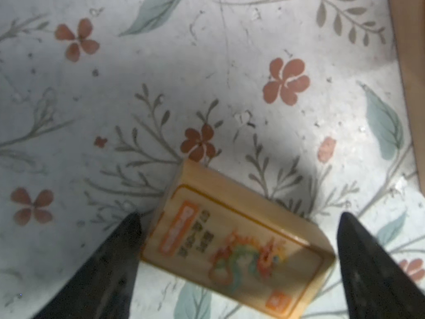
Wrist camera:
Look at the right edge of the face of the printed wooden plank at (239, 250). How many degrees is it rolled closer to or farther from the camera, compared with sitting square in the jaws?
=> Farther by 4°.
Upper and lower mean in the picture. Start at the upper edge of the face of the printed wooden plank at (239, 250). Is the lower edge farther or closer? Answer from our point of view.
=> Farther.
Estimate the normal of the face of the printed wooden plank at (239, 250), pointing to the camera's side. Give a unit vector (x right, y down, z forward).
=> [-0.01, 0.41, -0.91]
